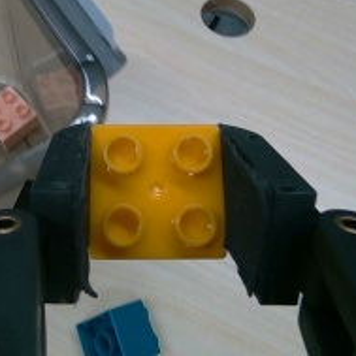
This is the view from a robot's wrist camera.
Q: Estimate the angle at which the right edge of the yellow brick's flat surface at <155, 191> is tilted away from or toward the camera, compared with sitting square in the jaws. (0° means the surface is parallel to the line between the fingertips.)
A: Toward by 2°
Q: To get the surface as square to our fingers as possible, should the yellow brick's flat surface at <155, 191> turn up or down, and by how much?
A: Turn it down by 30°
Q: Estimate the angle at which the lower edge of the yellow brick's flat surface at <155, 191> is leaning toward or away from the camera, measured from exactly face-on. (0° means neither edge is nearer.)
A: Toward by 4°
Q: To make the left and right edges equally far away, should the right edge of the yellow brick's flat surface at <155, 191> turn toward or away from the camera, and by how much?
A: Turn it toward the camera by 4°
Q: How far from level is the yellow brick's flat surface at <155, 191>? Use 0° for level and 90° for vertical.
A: 16°
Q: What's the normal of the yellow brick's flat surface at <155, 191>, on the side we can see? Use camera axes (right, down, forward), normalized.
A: [0.12, -0.10, -0.99]
